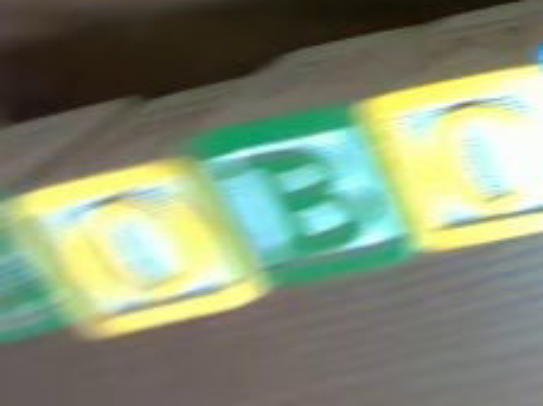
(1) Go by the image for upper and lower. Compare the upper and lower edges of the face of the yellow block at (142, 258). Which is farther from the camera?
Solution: The lower edge
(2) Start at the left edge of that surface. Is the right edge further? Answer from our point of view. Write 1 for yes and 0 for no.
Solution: 0
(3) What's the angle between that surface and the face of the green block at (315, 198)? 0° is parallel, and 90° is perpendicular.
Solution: 1°
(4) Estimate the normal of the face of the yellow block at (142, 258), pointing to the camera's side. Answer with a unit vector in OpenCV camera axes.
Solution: (-0.45, 0.55, -0.70)
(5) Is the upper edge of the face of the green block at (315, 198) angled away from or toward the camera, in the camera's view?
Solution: Toward the camera
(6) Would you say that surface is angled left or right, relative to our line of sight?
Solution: Left
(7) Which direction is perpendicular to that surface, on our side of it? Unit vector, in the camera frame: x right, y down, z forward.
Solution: (-0.46, 0.54, -0.71)
